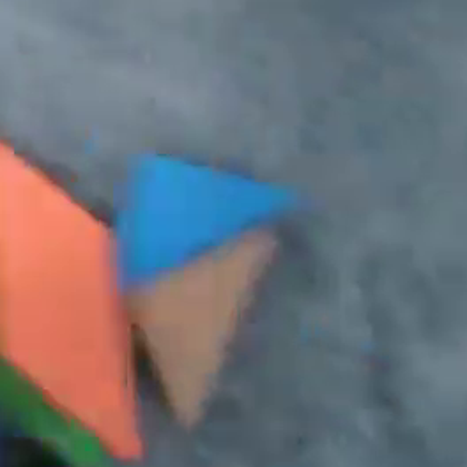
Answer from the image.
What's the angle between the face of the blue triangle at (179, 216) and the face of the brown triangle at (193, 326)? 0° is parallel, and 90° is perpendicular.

2°

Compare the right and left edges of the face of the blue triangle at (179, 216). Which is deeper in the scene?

right

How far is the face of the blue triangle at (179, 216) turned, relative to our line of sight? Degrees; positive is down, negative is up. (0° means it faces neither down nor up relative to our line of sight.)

-1

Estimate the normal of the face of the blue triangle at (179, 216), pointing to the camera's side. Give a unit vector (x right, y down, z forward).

x=0.40, y=0.00, z=-0.92

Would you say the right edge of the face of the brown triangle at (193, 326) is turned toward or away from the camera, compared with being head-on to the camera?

away

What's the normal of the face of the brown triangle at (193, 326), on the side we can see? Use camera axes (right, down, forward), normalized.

x=0.37, y=-0.01, z=-0.93

